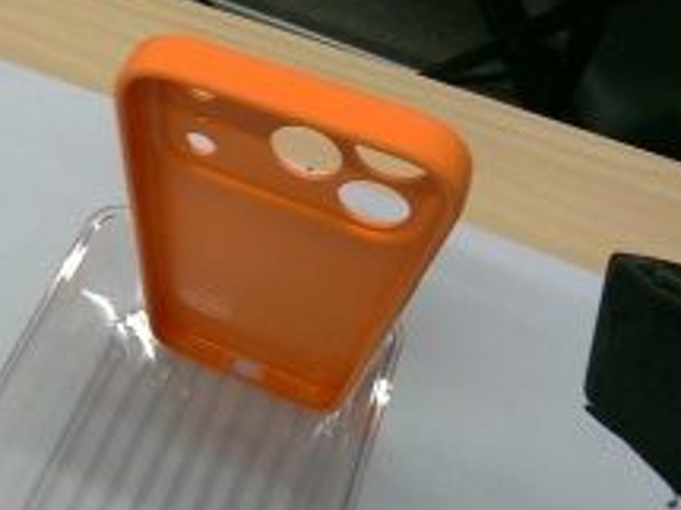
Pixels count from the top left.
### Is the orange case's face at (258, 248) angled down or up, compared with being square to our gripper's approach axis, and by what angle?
Down by 39 deg.

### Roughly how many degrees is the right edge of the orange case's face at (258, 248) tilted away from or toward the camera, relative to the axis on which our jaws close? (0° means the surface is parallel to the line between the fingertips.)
Toward the camera by 23 deg.

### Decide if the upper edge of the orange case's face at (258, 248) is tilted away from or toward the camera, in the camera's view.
Toward the camera.

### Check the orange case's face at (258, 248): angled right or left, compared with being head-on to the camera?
Left.

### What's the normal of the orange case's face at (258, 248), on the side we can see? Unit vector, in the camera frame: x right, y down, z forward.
x=-0.29, y=0.78, z=-0.55

